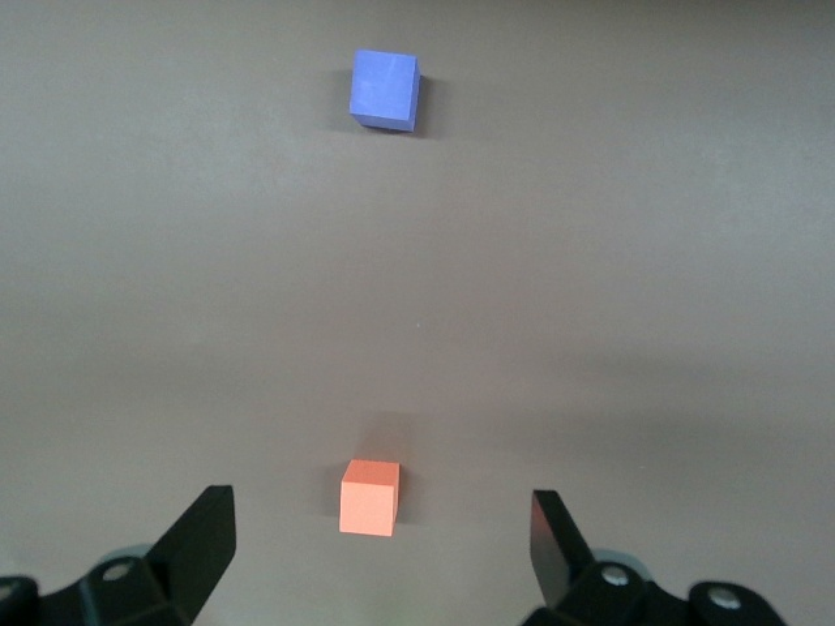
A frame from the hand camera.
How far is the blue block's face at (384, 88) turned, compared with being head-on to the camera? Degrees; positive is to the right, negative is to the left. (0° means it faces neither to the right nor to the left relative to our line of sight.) -4
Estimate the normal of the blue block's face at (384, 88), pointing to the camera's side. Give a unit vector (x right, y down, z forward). x=-0.01, y=0.26, z=-0.97
